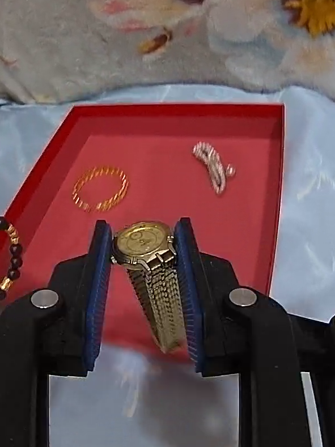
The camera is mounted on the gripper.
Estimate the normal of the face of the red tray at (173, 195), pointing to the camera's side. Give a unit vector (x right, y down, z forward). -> (-0.20, -0.52, -0.83)
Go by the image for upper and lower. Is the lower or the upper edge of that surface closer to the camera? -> Lower
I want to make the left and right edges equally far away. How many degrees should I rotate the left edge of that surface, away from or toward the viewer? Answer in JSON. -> {"turn": "toward", "degrees": 14}
